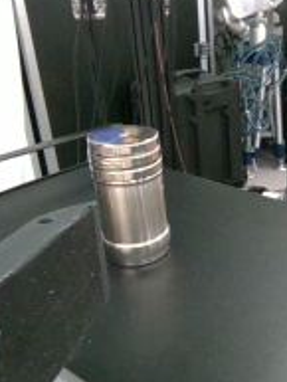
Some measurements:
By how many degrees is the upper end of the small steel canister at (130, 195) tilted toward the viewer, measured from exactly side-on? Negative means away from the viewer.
24
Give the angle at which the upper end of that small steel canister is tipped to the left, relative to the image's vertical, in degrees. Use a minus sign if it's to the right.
11
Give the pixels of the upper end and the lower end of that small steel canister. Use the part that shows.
(117, 124) and (143, 265)
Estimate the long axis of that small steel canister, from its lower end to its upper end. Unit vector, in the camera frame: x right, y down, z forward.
(-0.15, -0.91, -0.39)
